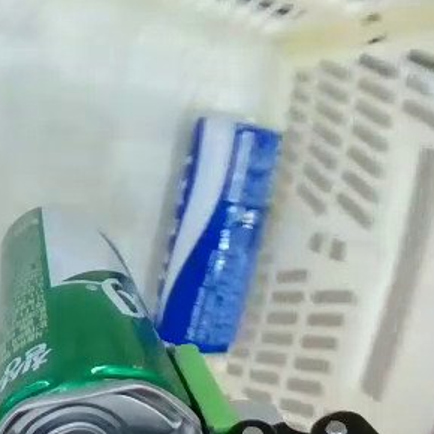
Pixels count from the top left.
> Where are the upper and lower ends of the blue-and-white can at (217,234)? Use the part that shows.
(241,118) and (189,349)
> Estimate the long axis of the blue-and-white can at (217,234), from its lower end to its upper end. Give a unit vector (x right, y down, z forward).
x=0.22, y=-0.98, z=-0.01
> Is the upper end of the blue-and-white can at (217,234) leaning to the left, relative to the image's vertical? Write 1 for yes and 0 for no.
0
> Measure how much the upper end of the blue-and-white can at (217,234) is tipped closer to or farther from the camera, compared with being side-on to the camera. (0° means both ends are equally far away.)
3 deg closer
